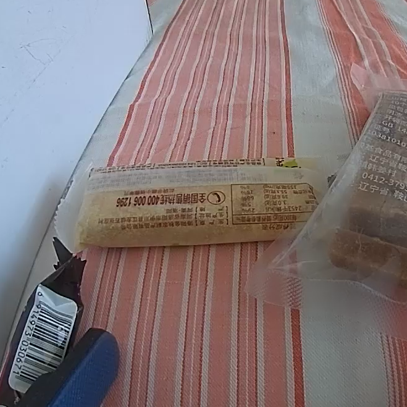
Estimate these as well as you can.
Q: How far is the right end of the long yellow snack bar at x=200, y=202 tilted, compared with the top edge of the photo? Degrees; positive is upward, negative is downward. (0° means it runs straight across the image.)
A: 4
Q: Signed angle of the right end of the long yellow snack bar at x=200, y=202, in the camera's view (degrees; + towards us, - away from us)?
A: 4
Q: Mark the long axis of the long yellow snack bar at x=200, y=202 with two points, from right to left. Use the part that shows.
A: x=326, y=195 and x=74, y=211
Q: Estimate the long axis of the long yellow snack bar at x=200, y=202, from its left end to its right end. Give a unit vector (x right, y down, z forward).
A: [1.00, -0.06, -0.05]
